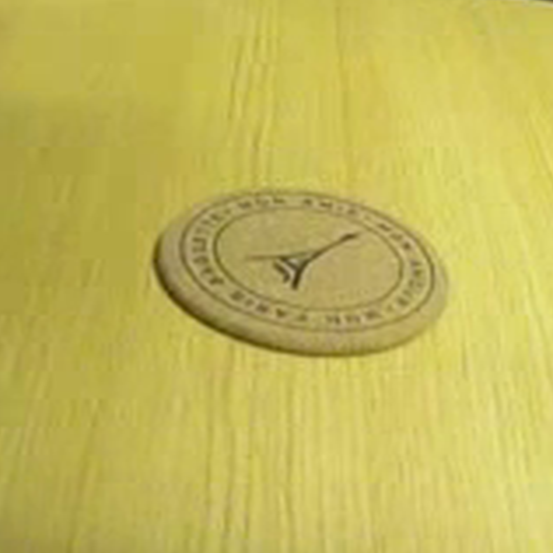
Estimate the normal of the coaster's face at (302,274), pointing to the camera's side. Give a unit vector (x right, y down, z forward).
[0.17, -0.81, -0.56]
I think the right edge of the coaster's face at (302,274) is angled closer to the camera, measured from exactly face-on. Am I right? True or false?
false
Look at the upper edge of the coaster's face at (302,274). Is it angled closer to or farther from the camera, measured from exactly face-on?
farther from the camera
